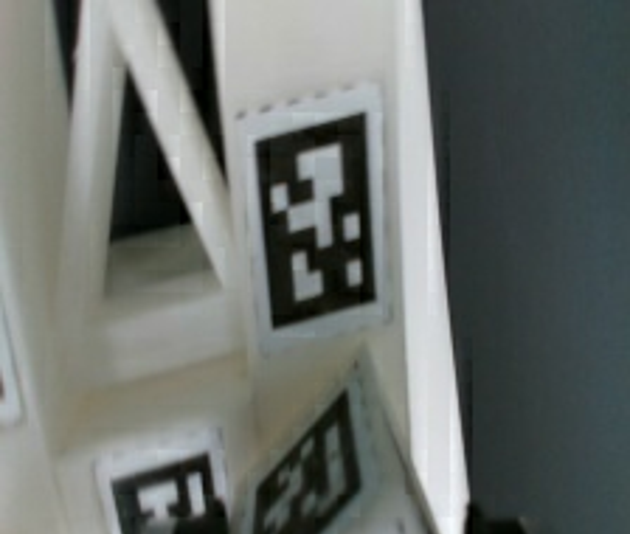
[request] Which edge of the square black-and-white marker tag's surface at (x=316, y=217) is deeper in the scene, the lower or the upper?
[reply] lower
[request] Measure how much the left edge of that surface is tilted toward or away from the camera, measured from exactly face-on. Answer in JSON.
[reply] {"direction": "toward", "degrees": 2}
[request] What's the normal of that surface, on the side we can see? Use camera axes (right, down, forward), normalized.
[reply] x=0.03, y=0.29, z=-0.96
